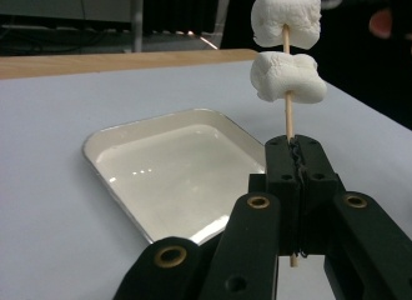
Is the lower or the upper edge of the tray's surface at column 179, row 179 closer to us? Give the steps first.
Normal (right, down, forward): x=0.16, y=-0.76, z=-0.63
Result: Lower
